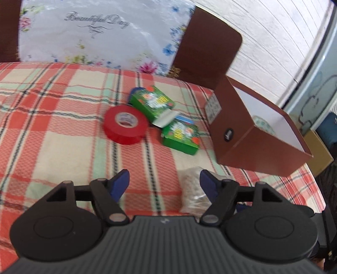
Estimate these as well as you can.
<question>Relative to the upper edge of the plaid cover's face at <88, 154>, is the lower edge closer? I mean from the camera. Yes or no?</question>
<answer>yes</answer>
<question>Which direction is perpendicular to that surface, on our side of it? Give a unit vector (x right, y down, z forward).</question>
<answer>x=0.38, y=-0.65, z=-0.66</answer>
